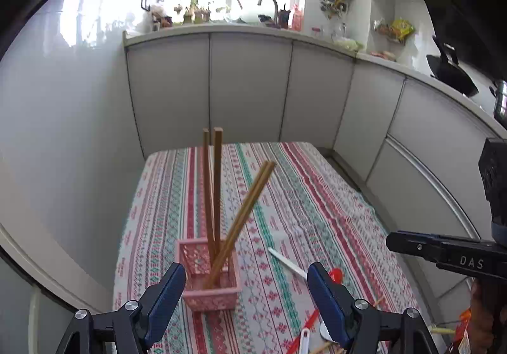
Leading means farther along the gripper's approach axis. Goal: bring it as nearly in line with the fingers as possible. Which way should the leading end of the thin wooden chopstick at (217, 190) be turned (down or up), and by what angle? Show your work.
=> Ends: lower (217, 254); upper (218, 127)
Axis, upper to lower (right, down, forward): [-0.10, 0.91, 0.41]
Fingers: [-0.04, -0.08, 1.00]
Result: turn it 70 degrees up
